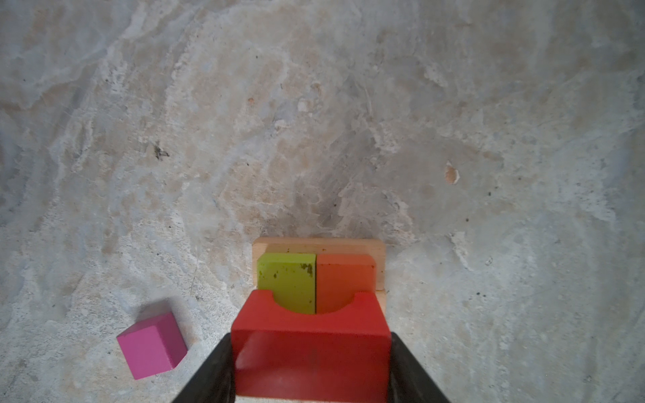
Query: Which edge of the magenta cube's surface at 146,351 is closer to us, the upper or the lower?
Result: The upper edge.
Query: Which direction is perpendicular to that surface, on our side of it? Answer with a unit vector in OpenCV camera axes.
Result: x=-0.03, y=0.07, z=-1.00
